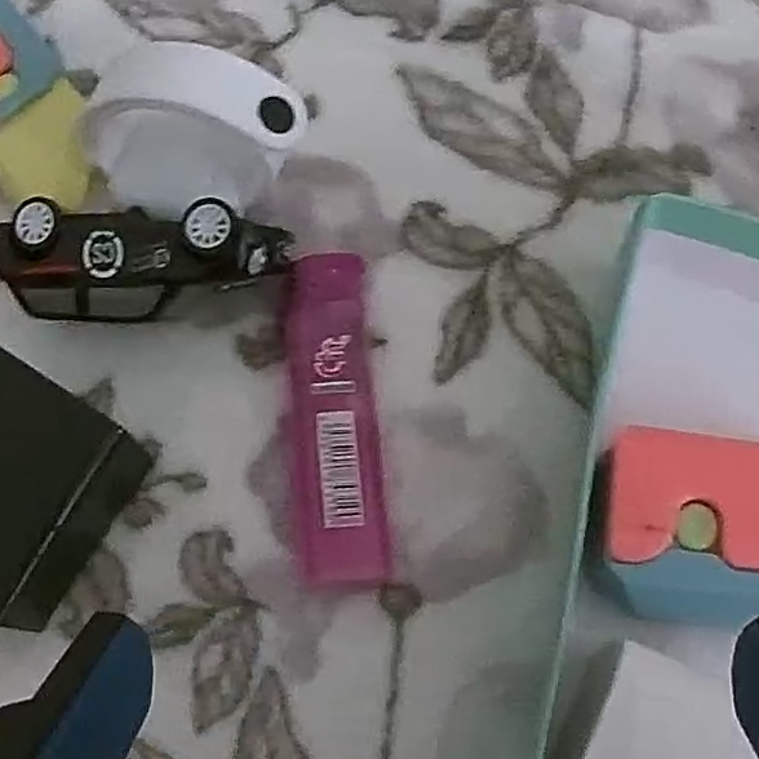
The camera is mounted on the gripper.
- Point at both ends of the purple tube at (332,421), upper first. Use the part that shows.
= (321,254) and (347,588)
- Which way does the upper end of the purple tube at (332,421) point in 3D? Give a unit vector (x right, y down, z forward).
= [-0.09, -0.93, 0.36]
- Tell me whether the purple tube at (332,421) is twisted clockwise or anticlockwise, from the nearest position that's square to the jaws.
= Anticlockwise
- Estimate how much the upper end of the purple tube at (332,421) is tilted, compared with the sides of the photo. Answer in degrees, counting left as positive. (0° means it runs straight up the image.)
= 4
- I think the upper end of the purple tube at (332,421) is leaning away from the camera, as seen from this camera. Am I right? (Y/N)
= Y
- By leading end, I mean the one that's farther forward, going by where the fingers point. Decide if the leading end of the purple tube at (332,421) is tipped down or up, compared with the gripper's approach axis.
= Up
